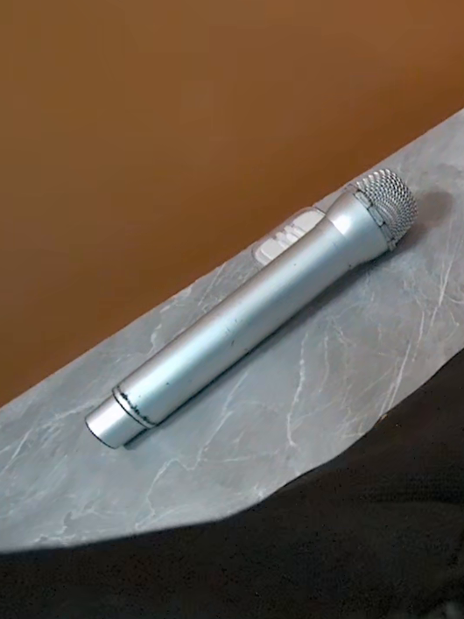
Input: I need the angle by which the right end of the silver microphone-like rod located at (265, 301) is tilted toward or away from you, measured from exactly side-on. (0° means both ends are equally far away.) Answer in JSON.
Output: {"direction": "toward", "degrees": 2}
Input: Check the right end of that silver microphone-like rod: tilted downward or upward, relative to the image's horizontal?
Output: up
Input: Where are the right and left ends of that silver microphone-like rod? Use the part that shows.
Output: (407, 187) and (97, 438)
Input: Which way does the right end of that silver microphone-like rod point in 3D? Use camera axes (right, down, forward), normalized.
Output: (0.76, -0.64, -0.07)
